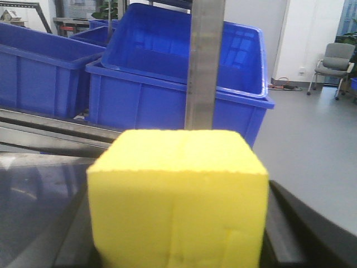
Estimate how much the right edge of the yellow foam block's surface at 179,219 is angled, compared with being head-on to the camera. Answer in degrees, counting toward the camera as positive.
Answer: 0
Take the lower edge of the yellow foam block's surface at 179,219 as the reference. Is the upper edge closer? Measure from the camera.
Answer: yes
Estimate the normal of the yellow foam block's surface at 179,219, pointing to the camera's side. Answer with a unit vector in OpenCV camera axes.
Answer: (-0.01, 0.37, -0.93)
